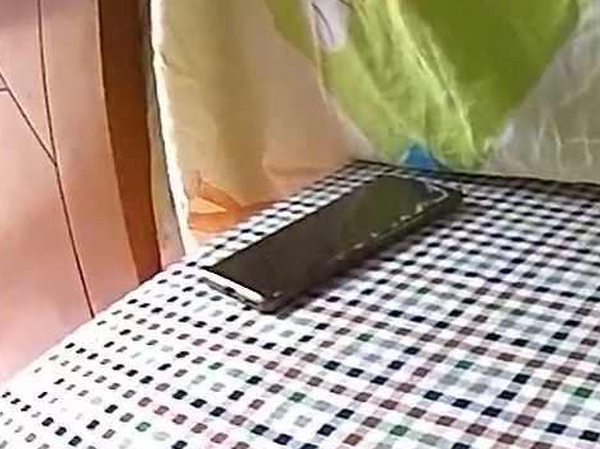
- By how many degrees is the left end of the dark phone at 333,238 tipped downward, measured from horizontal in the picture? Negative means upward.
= 28
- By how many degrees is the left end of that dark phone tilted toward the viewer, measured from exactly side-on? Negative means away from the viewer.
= 33
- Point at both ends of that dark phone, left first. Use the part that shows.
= 216,305 and 455,176
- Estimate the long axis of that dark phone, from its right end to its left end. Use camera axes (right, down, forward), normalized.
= [-0.79, 0.36, -0.50]
